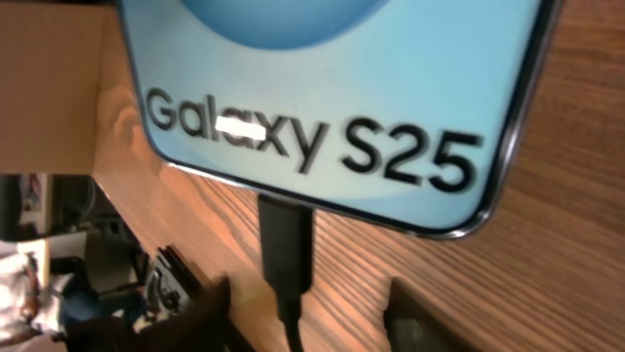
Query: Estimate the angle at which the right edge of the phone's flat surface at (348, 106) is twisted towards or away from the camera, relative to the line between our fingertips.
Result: towards the camera by 27 degrees
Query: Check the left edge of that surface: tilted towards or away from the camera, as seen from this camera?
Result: away from the camera
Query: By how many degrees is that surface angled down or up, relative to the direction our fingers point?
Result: 0 degrees
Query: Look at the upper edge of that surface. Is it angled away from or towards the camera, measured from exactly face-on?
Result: towards the camera
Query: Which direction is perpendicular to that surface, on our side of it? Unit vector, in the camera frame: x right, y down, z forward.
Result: x=-0.45, y=0.37, z=-0.81
